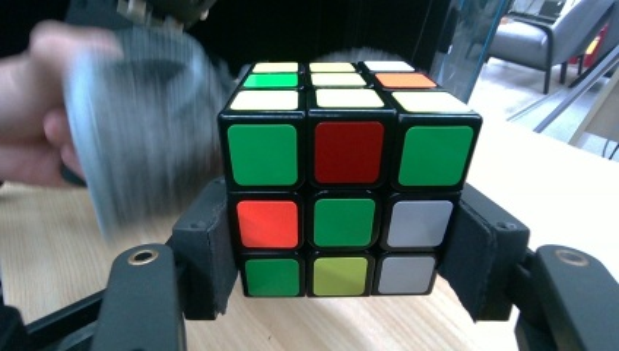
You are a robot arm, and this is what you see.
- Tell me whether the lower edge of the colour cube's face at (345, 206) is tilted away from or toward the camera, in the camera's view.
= Away.
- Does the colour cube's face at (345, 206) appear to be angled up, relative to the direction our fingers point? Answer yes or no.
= No.
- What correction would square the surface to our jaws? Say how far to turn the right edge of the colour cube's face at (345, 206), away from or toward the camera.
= Turn it toward the camera by 1°.
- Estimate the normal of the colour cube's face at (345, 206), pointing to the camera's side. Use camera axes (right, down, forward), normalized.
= [0.03, 0.48, -0.88]
